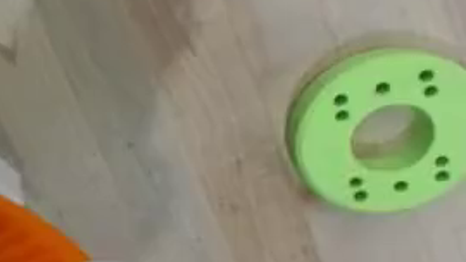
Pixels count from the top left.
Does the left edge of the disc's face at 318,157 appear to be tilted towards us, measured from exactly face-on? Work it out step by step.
Normal (right, down, forward): x=0.23, y=0.31, z=-0.92
Result: Yes
